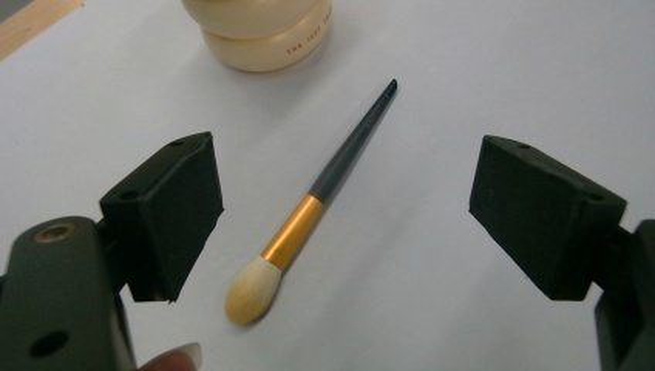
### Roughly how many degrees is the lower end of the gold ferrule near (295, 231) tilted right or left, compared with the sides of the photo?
34 degrees left

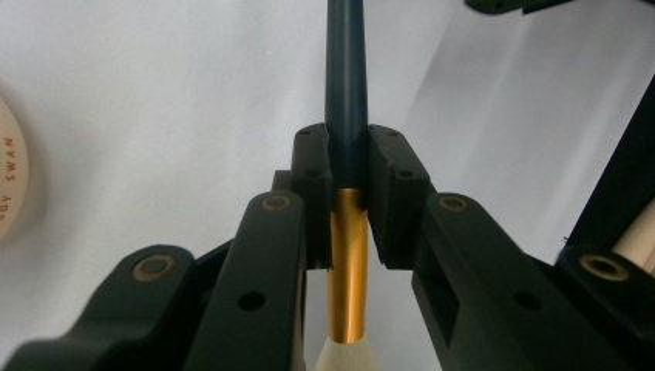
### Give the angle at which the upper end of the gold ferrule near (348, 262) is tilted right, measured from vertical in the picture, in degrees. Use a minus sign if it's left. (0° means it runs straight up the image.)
0

